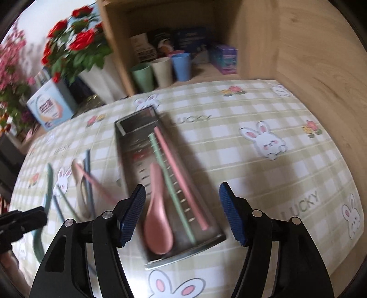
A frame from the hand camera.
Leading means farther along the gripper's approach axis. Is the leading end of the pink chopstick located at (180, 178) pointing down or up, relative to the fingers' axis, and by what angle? 33° up.
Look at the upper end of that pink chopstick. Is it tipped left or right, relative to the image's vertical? Left.
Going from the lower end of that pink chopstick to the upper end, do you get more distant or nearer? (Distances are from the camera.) More distant.
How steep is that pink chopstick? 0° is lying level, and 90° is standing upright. 0°.
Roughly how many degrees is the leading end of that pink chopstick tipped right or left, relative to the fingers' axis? 27° left.
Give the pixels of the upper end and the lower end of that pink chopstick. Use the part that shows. (155, 126) and (205, 229)
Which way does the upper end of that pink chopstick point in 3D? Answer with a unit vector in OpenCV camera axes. [-0.40, -0.67, 0.62]
